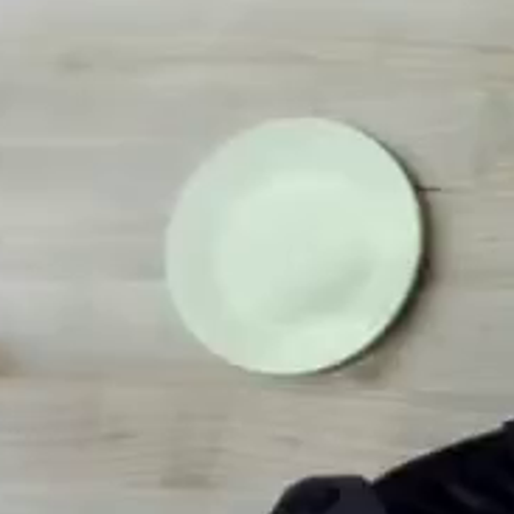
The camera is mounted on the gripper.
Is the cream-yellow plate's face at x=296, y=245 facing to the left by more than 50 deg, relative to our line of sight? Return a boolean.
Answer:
False
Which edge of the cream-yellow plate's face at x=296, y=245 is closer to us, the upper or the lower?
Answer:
Lower
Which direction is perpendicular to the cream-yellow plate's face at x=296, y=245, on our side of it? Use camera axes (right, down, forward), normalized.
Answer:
[-0.56, -0.17, -0.81]
